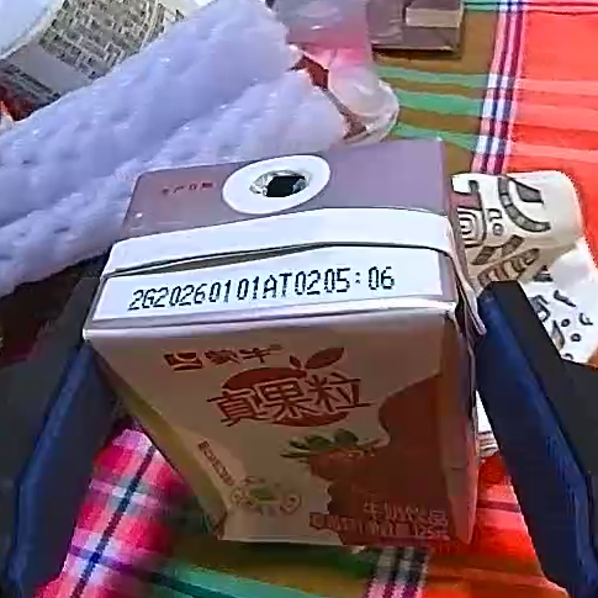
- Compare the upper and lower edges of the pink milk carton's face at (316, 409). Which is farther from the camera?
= Lower.
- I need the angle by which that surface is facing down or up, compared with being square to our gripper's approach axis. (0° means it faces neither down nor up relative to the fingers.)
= Down by 19°.
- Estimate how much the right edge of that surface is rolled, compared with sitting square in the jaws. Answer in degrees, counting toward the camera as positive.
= 5
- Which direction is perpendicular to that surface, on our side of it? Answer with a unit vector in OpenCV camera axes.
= x=-0.08, y=0.74, z=-0.67
